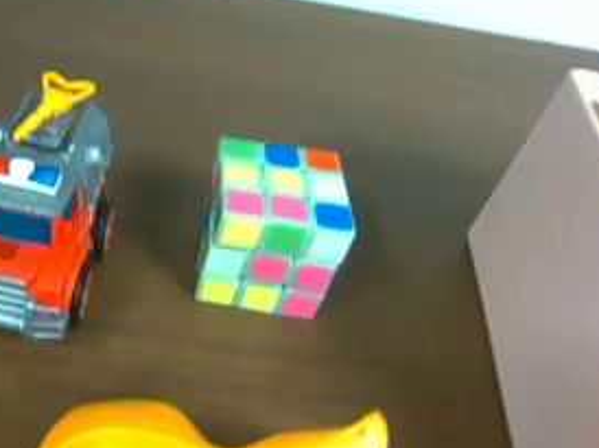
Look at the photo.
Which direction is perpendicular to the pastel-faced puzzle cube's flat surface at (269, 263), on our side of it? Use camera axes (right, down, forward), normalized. x=0.04, y=0.65, z=-0.76
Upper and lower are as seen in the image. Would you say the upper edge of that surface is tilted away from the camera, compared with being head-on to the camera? No.
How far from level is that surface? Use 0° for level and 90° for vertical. 90 degrees.
